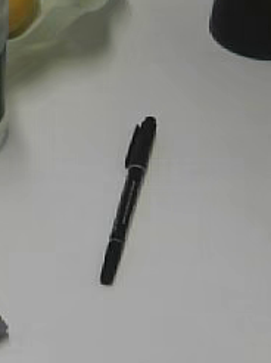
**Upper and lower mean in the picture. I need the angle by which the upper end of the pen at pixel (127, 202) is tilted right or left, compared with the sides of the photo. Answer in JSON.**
{"direction": "right", "degrees": 14}

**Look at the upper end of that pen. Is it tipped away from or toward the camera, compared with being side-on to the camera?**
Away

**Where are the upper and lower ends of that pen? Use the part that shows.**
(149, 116) and (106, 284)

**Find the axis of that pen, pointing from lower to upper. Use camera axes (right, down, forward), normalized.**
x=0.16, y=-0.69, z=0.70

